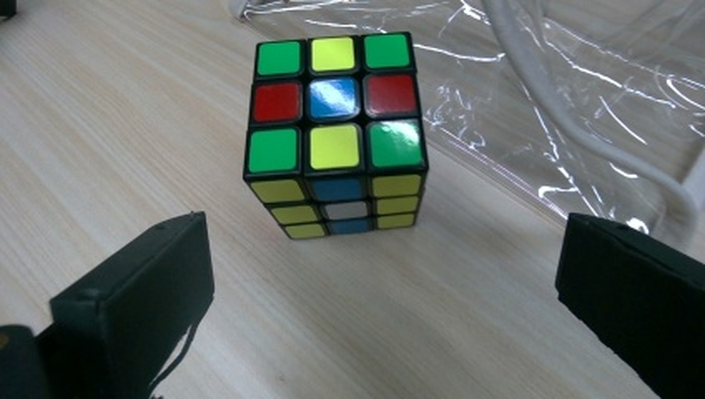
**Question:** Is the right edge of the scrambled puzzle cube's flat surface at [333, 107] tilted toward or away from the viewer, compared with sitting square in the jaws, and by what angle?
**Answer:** Toward the viewer by 3 degrees.

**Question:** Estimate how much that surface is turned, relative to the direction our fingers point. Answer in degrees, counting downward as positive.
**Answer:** -39

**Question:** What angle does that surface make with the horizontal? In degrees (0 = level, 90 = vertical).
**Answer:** 2 degrees.

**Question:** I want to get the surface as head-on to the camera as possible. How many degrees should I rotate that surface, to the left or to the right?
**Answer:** Turn it to the right by 6 degrees.

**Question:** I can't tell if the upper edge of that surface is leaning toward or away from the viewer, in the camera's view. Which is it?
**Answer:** Away from the viewer.

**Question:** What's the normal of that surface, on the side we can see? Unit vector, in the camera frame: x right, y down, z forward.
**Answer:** (-0.04, -0.36, -0.93)

